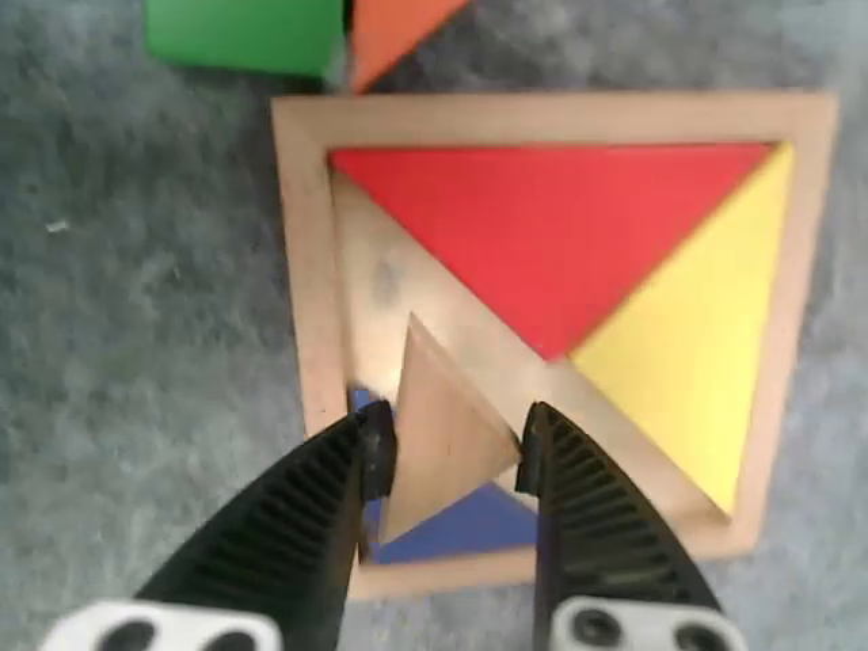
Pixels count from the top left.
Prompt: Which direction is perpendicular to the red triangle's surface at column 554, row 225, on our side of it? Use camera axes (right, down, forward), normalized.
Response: (0.13, 0.32, -0.94)

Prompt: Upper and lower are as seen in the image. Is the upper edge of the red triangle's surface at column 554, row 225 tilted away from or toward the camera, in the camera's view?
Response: toward the camera

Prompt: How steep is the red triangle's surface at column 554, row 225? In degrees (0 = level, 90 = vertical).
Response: 0 degrees

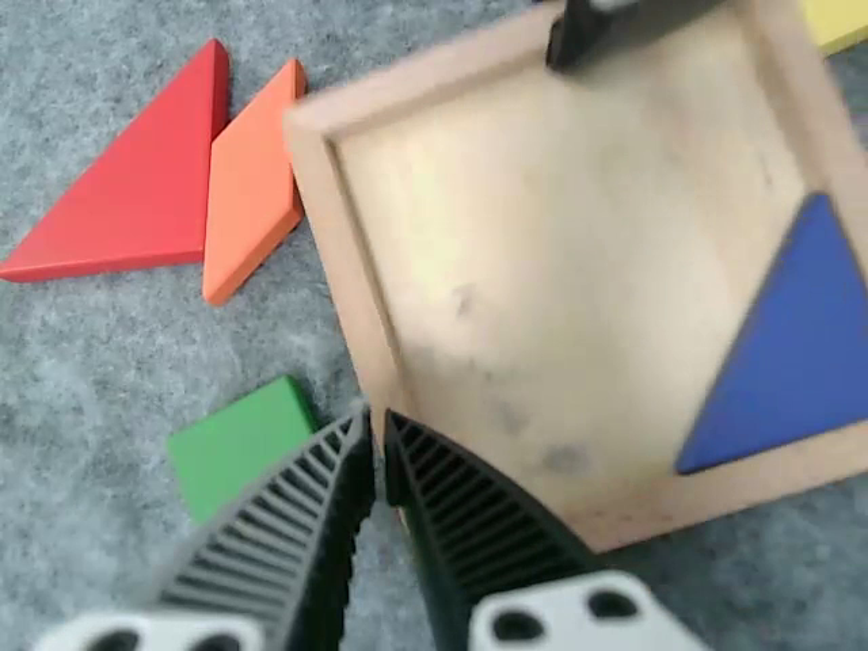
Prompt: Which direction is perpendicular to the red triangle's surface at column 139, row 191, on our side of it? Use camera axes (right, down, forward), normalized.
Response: (-0.20, -0.23, -0.95)

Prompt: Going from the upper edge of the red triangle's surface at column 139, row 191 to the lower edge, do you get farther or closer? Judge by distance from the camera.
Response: closer

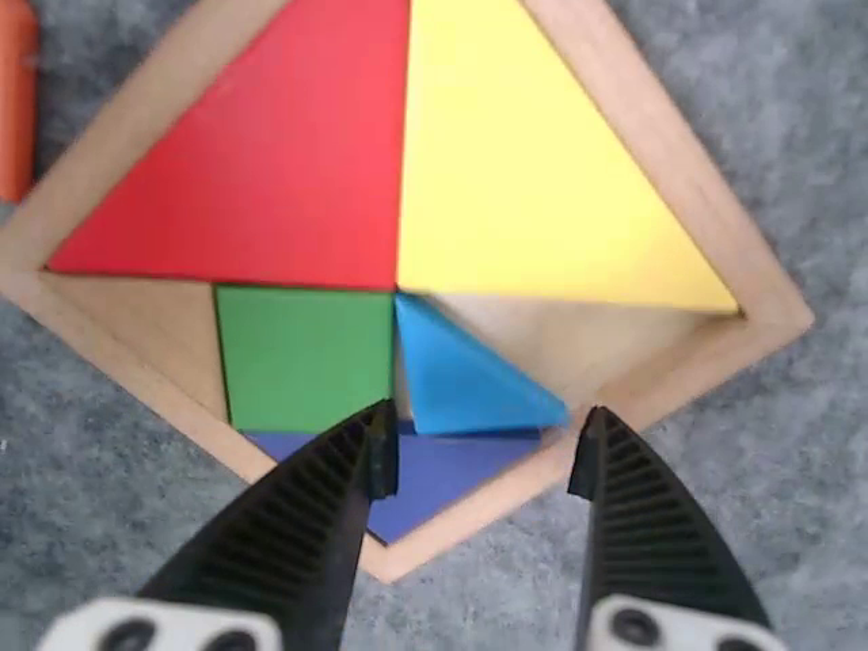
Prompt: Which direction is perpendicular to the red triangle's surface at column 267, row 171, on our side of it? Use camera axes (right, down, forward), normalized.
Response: (-0.04, 0.44, -0.90)

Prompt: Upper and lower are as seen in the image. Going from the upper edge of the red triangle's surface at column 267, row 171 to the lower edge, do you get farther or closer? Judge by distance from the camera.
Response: farther

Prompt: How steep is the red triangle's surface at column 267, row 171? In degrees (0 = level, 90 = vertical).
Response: 1 degree

